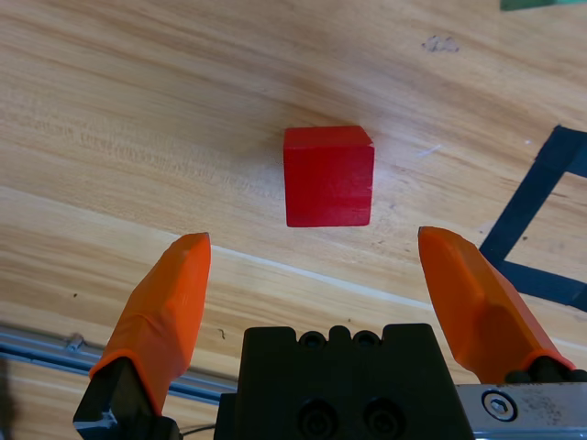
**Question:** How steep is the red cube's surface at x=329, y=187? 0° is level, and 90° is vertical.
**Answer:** 1°.

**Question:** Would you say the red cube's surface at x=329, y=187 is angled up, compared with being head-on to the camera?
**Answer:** No.

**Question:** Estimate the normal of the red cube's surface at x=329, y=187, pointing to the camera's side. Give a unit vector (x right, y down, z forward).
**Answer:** [0.00, 0.46, -0.89]

